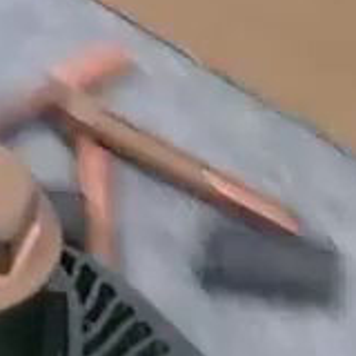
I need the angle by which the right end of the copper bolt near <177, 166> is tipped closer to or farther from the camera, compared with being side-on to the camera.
farther by 8 degrees

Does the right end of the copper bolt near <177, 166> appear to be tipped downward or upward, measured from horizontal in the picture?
down

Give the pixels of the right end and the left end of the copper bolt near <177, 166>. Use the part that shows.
<301, 231> and <59, 105>

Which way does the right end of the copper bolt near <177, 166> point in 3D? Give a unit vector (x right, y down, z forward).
[0.88, 0.46, 0.14]

